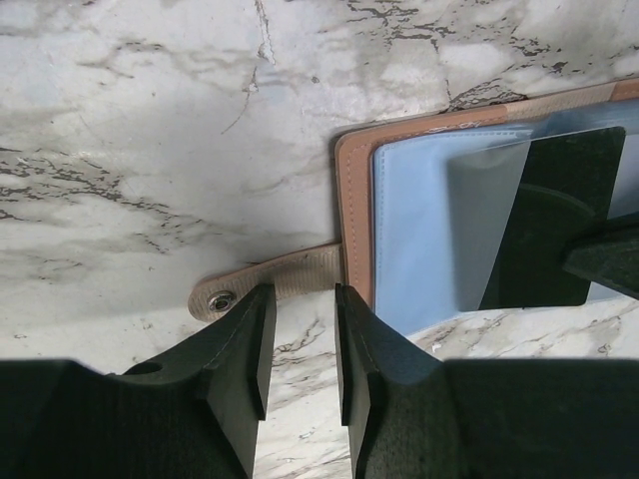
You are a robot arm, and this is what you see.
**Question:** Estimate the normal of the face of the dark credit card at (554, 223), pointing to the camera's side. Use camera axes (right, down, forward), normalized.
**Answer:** [0.00, 0.62, -0.79]

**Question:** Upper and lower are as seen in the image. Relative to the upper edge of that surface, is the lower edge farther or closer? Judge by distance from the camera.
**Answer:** Farther.

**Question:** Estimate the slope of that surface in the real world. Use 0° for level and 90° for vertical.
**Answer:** 14 degrees.

